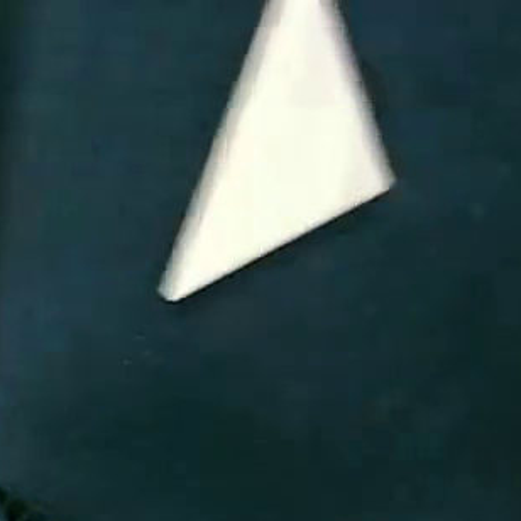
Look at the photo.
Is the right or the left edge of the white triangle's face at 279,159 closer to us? left
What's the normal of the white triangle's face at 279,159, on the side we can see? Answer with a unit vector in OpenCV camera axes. [0.26, 0.20, -0.94]
